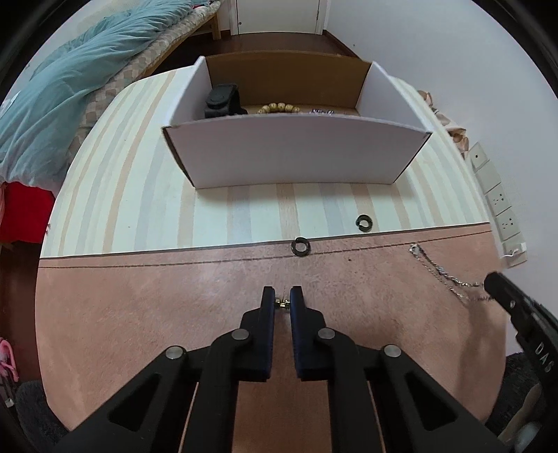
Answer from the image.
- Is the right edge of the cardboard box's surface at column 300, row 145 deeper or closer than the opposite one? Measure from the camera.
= deeper
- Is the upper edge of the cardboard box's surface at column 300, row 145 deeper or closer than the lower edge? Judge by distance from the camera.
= closer
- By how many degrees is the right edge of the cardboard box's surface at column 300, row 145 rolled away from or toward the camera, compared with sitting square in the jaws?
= away from the camera by 5 deg
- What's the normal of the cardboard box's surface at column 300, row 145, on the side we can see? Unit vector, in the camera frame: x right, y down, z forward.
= (0.08, 0.92, -0.38)
